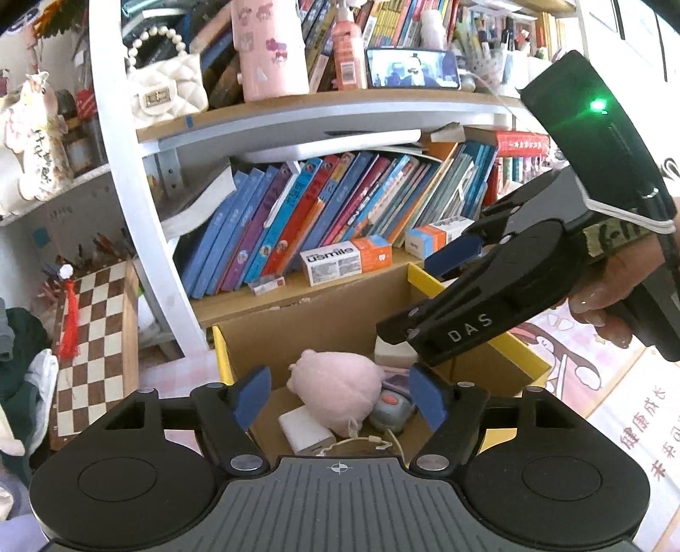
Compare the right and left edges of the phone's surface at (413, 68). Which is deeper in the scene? The right edge
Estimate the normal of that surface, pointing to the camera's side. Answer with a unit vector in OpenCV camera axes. (0.17, 0.30, -0.94)
